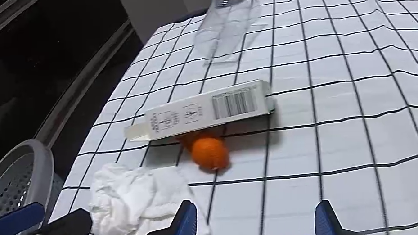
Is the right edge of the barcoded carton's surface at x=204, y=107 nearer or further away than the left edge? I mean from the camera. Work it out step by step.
Normal (right, down, forward): (-0.34, -0.05, -0.94)
Result: nearer
